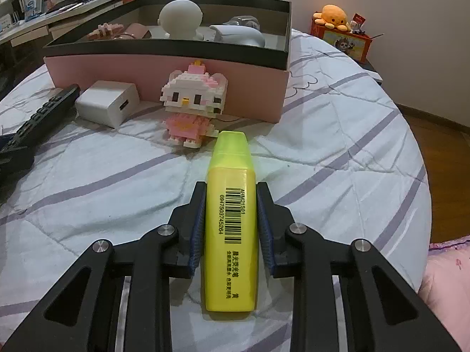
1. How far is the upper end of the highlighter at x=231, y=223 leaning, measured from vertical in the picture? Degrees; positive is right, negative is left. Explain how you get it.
Ends: upper x=230, y=131; lower x=231, y=313
Result: 0
